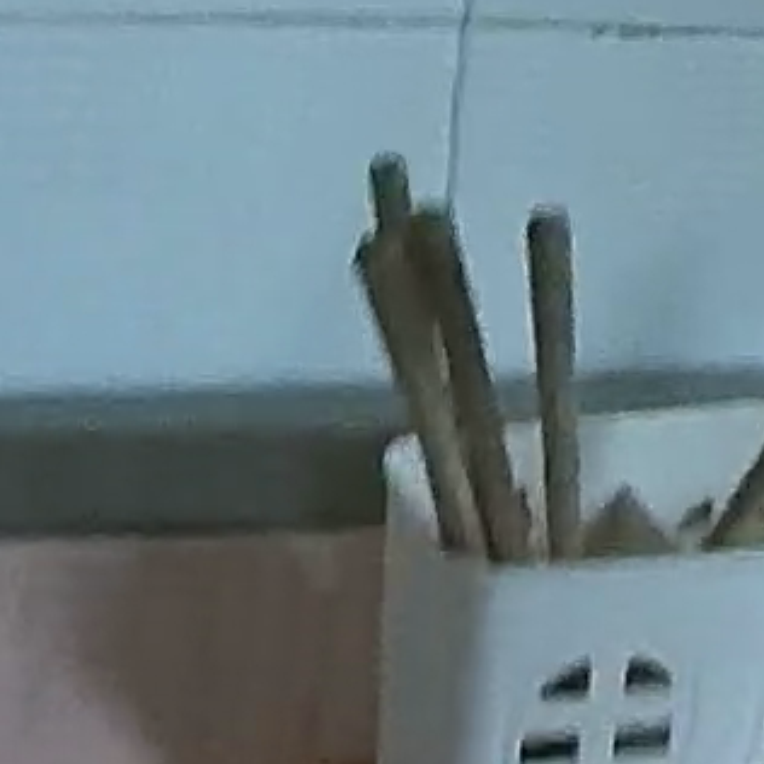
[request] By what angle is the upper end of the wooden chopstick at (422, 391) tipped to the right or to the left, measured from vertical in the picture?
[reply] 16° left.
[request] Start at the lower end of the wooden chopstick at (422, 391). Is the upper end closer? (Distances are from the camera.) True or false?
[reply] True.
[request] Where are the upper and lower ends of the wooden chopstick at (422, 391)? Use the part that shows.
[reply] (376, 230) and (470, 551)
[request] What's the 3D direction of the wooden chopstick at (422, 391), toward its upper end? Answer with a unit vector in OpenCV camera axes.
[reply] x=-0.21, y=-0.64, z=-0.74
